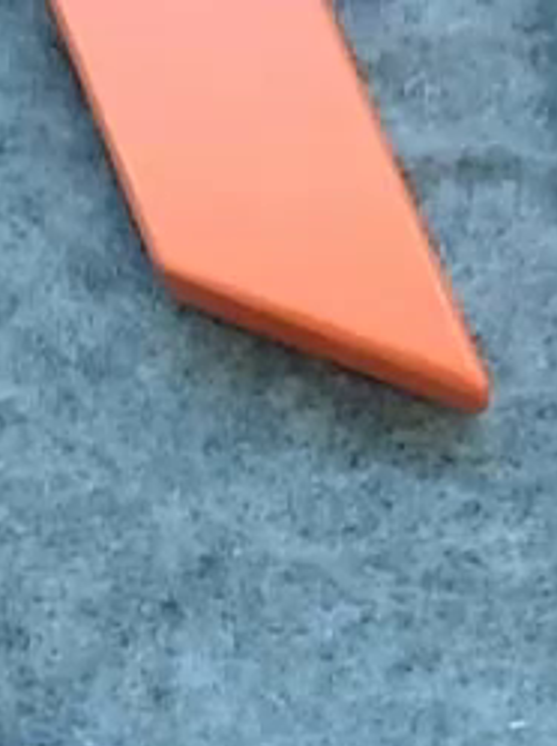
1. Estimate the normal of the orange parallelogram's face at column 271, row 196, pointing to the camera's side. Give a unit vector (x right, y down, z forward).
x=-0.13, y=-0.31, z=-0.94
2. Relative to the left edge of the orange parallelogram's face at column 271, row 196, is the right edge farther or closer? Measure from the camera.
Closer.
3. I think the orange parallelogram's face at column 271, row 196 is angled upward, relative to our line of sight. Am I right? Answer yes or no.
Yes.
